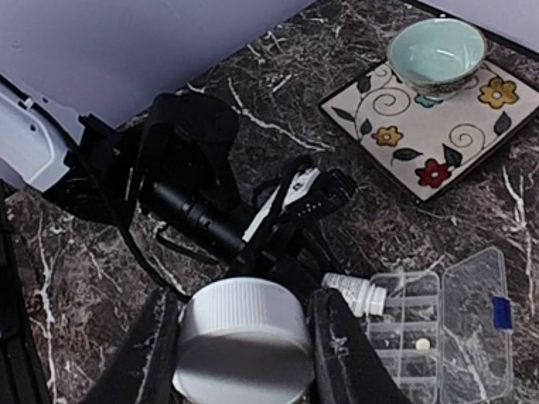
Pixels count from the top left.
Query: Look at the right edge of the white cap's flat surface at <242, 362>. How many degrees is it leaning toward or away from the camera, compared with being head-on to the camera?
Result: Away from the camera by 2°.
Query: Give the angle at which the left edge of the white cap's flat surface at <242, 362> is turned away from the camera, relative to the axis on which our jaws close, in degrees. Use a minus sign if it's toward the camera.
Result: -1
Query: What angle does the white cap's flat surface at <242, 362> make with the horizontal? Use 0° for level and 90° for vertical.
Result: 70°.
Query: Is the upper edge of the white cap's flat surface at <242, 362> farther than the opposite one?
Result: Nope.
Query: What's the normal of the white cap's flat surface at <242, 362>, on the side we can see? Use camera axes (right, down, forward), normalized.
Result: (0.07, 0.52, -0.85)
